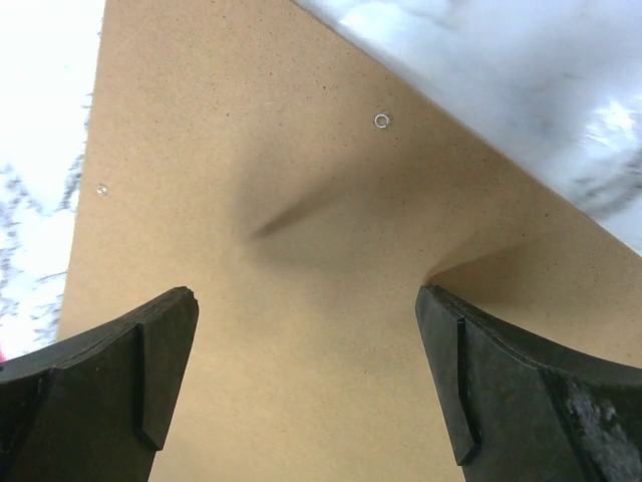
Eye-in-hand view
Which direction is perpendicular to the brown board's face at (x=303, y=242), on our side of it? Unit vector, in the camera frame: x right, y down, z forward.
x=-0.35, y=0.46, z=-0.81
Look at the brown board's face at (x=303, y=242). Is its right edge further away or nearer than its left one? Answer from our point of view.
nearer
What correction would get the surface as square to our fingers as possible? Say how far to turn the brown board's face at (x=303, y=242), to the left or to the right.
turn it to the right by 22°
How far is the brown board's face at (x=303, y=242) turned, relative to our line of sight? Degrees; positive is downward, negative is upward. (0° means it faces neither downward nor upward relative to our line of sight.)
30
